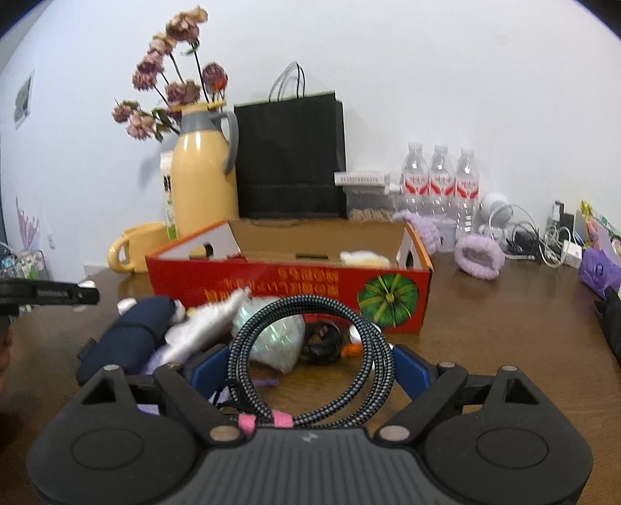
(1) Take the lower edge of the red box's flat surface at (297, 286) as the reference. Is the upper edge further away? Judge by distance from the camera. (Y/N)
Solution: N
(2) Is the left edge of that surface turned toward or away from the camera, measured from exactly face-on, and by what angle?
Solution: away by 16°
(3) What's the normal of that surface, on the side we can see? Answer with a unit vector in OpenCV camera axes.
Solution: x=-0.21, y=0.32, z=-0.92
